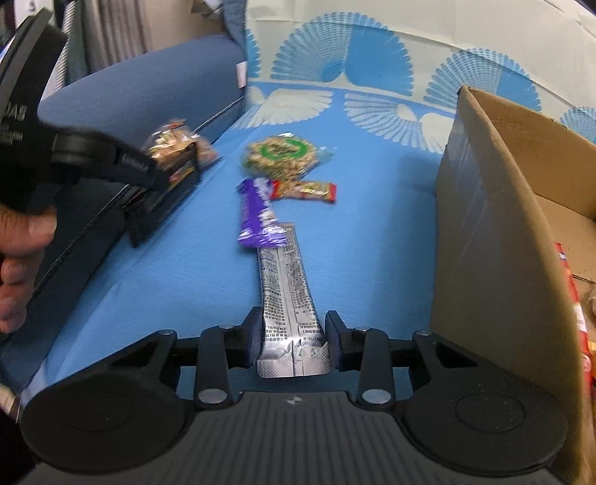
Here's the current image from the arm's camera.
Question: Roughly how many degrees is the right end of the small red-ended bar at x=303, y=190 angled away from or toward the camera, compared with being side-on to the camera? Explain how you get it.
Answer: Ends: right x=336, y=192; left x=270, y=189
Axis, left to right (right, down, forward): x=1.00, y=0.03, z=0.06
Result: 4 deg away from the camera

